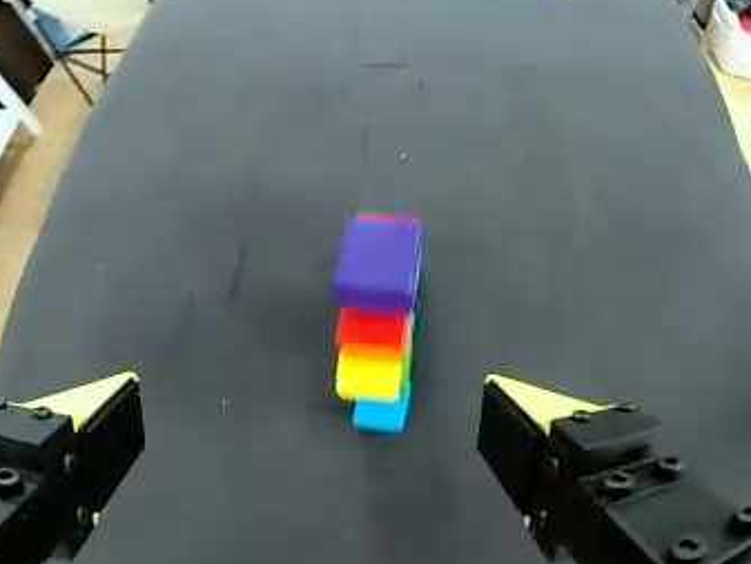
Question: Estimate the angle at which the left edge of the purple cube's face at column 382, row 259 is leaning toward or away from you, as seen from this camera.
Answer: Away by 1°

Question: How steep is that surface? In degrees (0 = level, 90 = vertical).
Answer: 13°

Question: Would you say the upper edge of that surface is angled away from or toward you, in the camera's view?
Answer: Away

